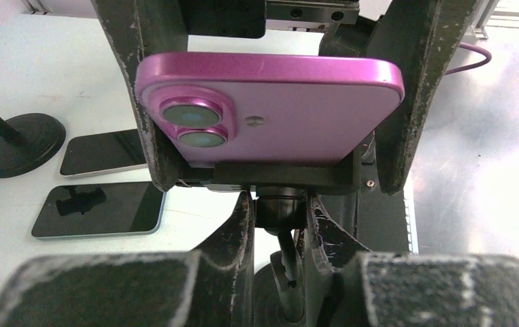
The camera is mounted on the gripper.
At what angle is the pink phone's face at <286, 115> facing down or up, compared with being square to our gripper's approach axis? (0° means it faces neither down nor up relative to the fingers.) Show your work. Normal (right, down, forward): (0.00, 0.93, -0.37)
Fingers: (0.06, -0.77, 0.63)
Result: 18° down.
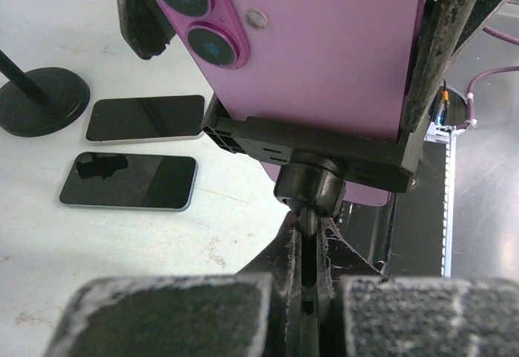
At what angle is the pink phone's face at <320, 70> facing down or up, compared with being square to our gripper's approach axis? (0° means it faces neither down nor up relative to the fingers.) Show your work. Normal (right, down, forward): (-0.34, 0.84, -0.42)
Fingers: (0.11, -0.77, 0.63)
Result: 10° down.
